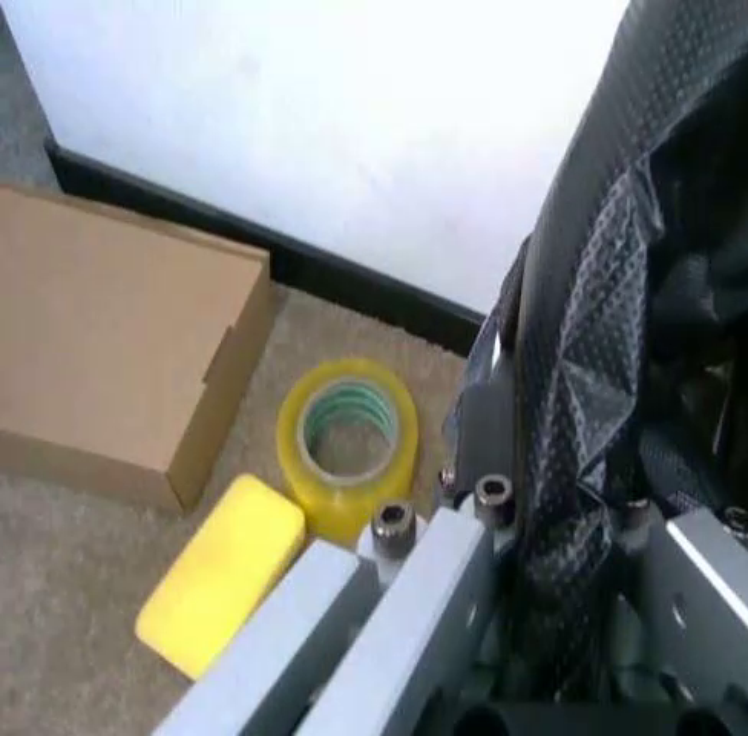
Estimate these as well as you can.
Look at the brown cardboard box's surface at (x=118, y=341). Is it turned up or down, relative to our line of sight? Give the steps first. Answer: Normal (right, down, forward): [0.07, -0.61, -0.79]
Result: Up.
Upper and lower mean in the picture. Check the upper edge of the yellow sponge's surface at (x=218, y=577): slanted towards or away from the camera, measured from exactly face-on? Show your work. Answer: Normal (right, down, forward): [0.01, -0.64, -0.77]
Result: Away.
